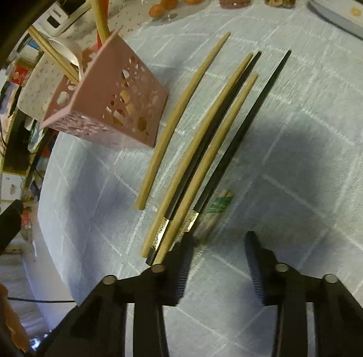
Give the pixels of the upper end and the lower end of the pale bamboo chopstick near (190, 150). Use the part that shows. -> (251, 52) and (143, 257)
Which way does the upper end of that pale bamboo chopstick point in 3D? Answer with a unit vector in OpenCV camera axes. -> [0.44, -0.90, -0.04]
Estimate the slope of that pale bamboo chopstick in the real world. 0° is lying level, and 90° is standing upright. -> 1°
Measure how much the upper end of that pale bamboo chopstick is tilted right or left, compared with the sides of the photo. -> Right by 28°
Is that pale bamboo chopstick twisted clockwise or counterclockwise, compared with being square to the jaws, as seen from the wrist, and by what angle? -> Clockwise by 27°
